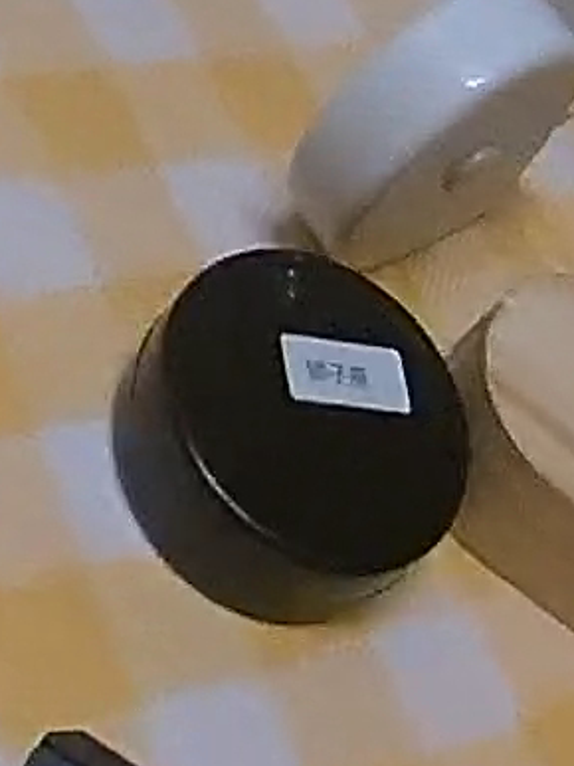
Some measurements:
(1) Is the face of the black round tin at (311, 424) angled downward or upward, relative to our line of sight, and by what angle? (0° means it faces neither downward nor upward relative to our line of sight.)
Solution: 30° up
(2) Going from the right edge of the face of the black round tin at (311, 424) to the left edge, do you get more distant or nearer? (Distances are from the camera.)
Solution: nearer
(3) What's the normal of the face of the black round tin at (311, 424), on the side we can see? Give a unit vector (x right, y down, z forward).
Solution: [0.45, -0.46, -0.77]
